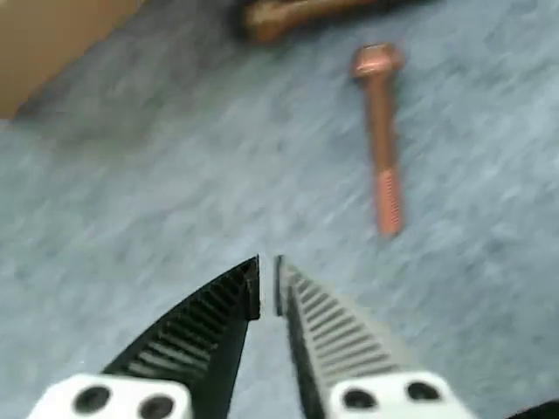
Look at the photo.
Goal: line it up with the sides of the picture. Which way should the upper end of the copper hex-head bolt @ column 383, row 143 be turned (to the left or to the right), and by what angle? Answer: turn it to the right by 5°
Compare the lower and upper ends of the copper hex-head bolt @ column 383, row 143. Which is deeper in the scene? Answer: the lower end
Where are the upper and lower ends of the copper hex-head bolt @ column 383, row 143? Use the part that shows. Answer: column 374, row 44 and column 392, row 235
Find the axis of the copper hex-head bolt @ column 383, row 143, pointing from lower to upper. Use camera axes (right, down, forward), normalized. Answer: x=-0.19, y=-0.90, z=-0.39
